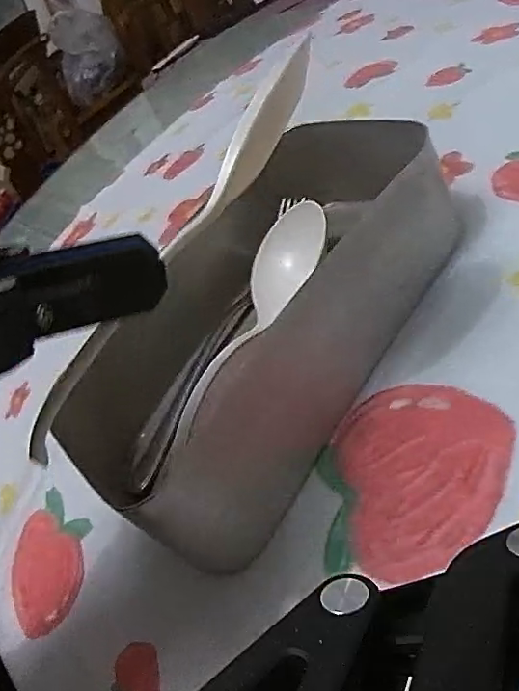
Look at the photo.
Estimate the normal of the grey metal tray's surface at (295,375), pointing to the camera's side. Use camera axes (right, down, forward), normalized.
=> [0.58, 0.21, -0.79]
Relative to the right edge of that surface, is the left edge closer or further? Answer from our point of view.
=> closer
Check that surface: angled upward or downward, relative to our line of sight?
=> down
